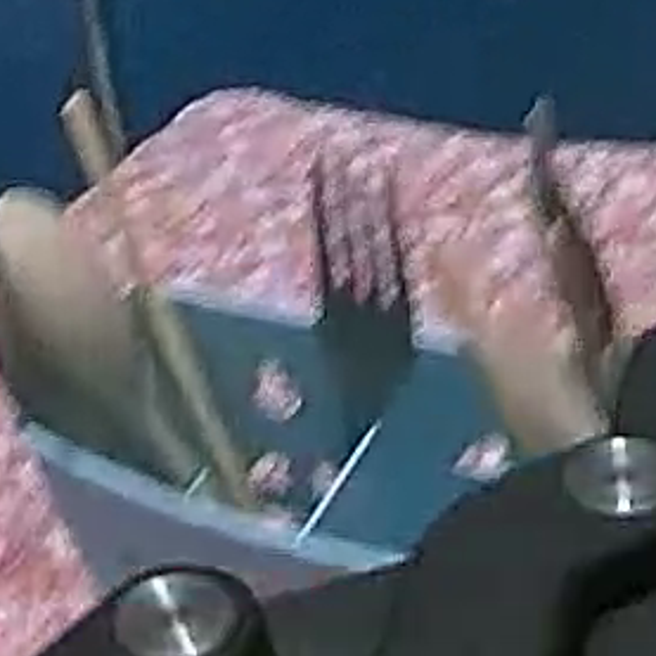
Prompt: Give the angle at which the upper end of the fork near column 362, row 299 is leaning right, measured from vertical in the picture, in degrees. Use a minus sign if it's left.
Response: -5

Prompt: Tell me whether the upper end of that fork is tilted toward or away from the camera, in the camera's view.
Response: toward

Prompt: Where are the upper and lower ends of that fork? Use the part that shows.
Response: column 352, row 156 and column 376, row 442

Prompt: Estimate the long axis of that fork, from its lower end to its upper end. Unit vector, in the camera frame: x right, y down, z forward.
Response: [-0.06, -0.82, -0.57]

